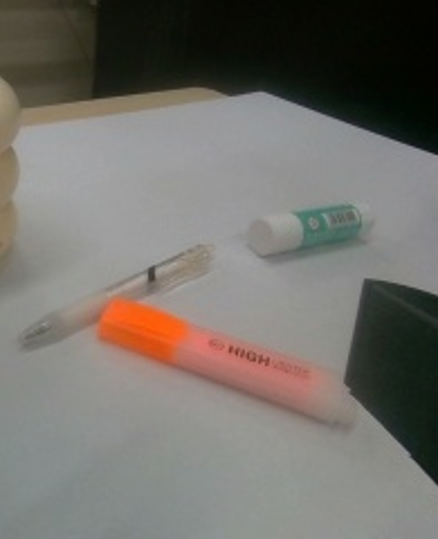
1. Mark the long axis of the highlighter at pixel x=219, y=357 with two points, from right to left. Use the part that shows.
x=358, y=406 and x=101, y=316
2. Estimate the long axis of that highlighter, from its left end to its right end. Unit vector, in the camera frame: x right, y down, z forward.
x=0.95, y=0.30, z=-0.03
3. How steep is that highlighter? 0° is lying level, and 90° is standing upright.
2 degrees.
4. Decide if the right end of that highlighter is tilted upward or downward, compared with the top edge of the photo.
Downward.
